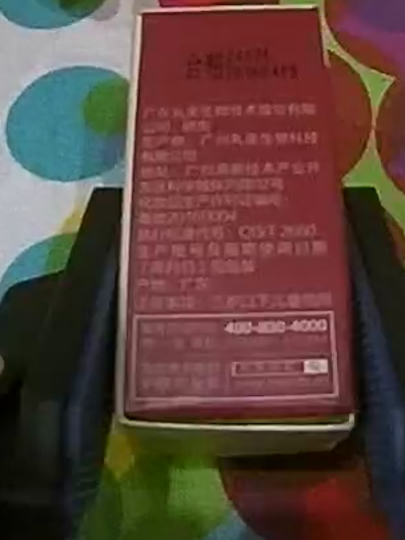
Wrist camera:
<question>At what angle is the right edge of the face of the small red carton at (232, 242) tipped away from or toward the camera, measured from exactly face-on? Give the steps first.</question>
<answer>Normal (right, down, forward): (-0.04, -0.35, -0.94)
Result: 0 degrees.</answer>
